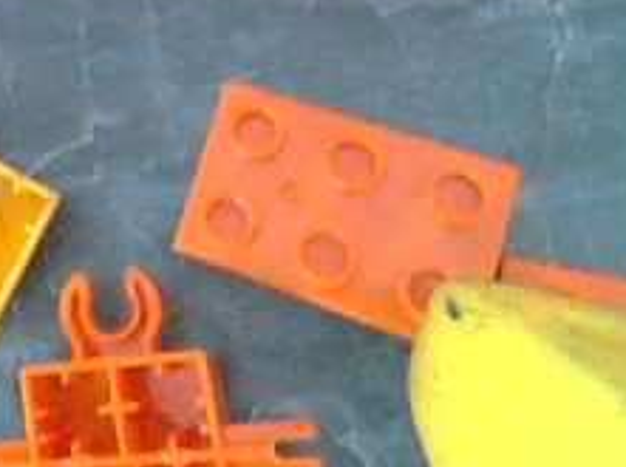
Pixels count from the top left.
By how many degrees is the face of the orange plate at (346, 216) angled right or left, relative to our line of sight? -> 0 degrees
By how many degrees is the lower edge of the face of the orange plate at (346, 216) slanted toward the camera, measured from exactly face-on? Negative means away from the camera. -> 5
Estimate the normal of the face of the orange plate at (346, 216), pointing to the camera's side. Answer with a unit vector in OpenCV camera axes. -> x=-0.03, y=-0.07, z=-1.00
